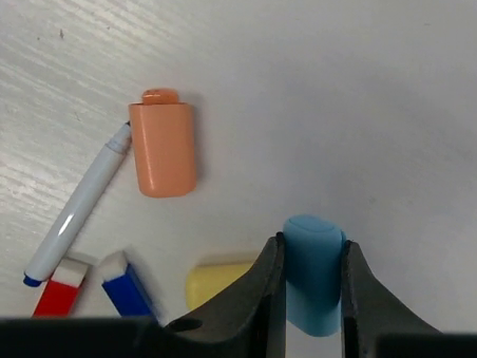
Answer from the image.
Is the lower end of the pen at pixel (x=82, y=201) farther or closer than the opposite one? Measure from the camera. farther
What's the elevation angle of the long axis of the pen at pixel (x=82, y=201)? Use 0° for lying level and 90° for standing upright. 0 deg
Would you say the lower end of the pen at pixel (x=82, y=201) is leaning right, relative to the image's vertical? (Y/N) N
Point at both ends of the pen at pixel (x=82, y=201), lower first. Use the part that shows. (x=30, y=285) and (x=129, y=125)
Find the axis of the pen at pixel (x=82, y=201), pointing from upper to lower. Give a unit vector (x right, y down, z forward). [-0.53, 0.83, 0.15]
